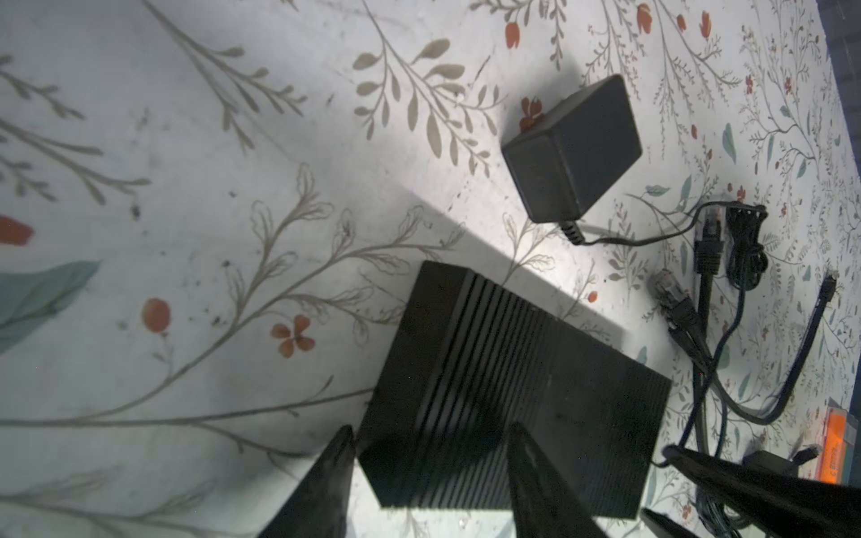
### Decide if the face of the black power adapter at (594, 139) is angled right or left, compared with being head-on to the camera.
Right

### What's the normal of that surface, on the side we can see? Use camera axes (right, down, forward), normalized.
(0.45, 0.06, -0.89)

